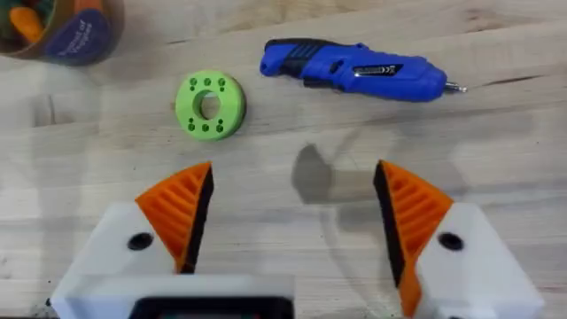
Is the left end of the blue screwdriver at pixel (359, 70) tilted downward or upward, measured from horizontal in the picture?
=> up
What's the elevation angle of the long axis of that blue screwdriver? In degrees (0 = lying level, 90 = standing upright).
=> 2°
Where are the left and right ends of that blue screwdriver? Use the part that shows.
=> (262, 51) and (466, 90)
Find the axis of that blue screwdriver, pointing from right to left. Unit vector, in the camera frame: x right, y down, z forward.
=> (-0.94, -0.25, 0.24)
